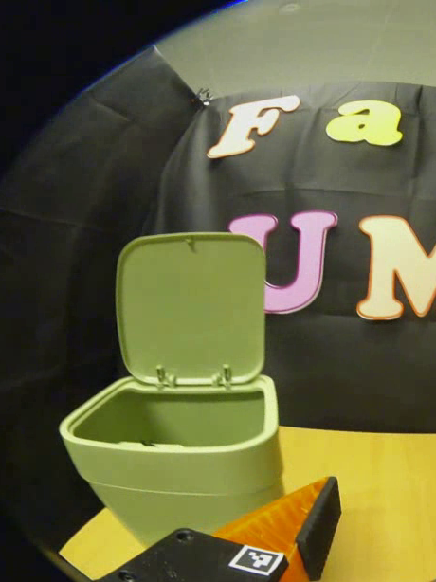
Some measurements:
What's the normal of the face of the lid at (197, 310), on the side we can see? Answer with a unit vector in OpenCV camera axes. (-0.21, 0.11, -0.97)
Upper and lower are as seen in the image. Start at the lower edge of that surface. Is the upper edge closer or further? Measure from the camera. closer
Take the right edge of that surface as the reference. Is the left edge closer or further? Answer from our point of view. further
